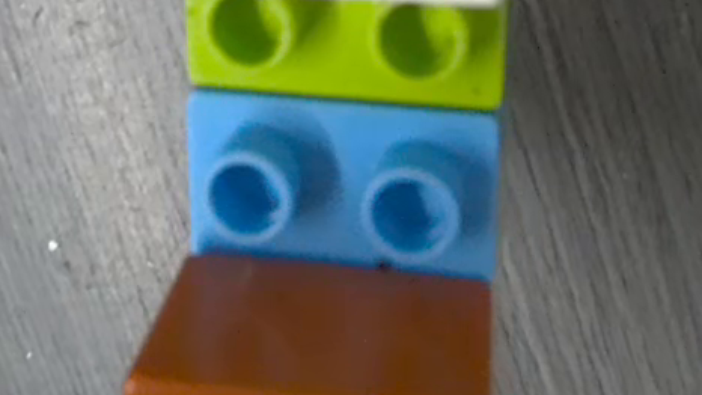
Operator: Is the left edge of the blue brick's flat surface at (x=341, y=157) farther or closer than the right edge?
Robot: farther
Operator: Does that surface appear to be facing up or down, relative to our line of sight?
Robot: down
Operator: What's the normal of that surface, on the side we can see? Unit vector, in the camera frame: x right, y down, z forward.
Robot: (-0.14, 0.52, -0.84)
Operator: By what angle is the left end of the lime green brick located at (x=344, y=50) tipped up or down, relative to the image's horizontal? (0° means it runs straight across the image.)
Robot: 7 degrees up
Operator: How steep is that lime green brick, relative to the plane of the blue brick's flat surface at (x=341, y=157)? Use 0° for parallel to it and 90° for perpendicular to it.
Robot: 2 degrees
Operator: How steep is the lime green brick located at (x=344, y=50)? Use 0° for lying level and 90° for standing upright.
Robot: 7 degrees
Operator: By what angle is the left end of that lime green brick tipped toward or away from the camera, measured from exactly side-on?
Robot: 5 degrees away
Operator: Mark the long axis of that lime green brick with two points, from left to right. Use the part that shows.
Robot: (x=183, y=32) and (x=505, y=69)
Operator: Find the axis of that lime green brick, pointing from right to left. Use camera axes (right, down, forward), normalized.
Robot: (-0.99, -0.11, 0.06)
